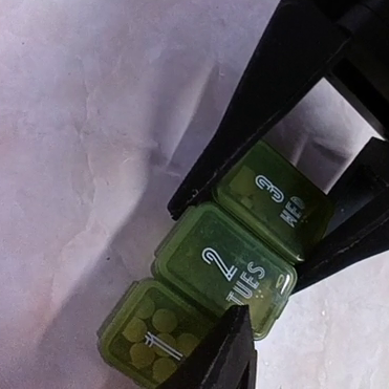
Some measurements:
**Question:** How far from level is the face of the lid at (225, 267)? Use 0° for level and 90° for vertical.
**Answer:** 5 deg

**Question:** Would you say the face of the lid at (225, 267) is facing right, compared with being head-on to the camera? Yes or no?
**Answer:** Yes

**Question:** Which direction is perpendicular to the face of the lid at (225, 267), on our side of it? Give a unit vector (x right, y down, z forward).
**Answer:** x=0.25, y=-0.25, z=-0.93

